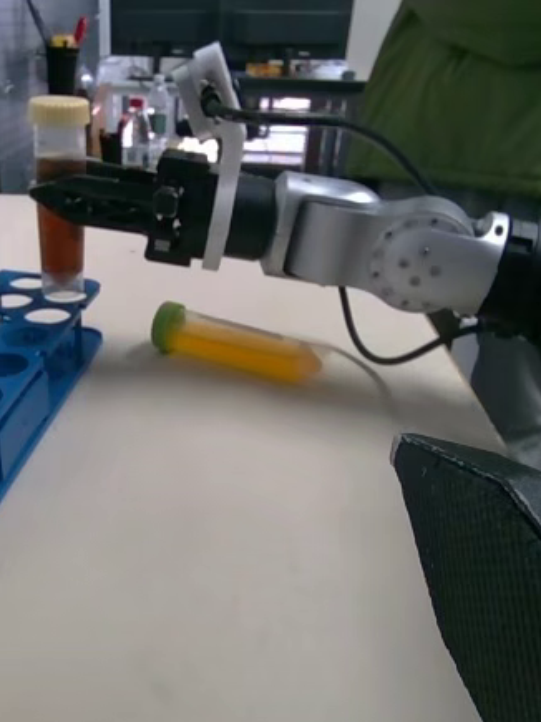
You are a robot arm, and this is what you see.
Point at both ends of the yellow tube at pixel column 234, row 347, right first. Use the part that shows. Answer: column 319, row 370 and column 152, row 324
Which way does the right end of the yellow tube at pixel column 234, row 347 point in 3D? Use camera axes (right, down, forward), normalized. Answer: (0.95, 0.27, -0.19)
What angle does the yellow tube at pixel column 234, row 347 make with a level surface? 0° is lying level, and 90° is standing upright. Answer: 3 degrees
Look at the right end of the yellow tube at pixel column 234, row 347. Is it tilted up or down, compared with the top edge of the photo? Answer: down
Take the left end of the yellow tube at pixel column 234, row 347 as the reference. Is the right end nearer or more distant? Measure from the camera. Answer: nearer
